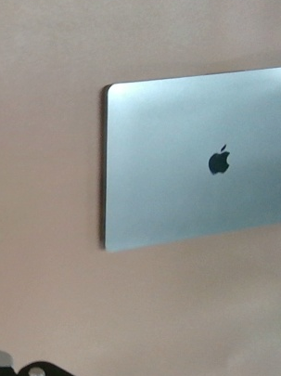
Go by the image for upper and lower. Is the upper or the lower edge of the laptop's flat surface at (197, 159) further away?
The lower edge.
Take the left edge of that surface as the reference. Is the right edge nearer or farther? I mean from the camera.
Farther.
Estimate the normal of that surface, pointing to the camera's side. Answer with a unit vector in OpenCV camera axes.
x=0.53, y=0.29, z=-0.80
